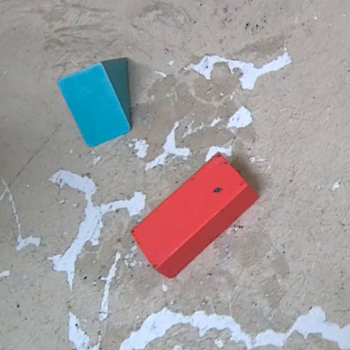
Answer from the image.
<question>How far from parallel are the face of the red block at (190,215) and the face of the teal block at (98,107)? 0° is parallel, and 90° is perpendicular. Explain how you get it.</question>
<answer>Normal (right, down, forward): (-0.50, -0.45, -0.74)
Other normal: (-0.25, 0.25, -0.93)
Result: 45 deg.</answer>
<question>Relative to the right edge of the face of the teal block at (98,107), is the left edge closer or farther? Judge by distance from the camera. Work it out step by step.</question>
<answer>Normal (right, down, forward): (-0.25, 0.25, -0.93)
Result: Farther.</answer>
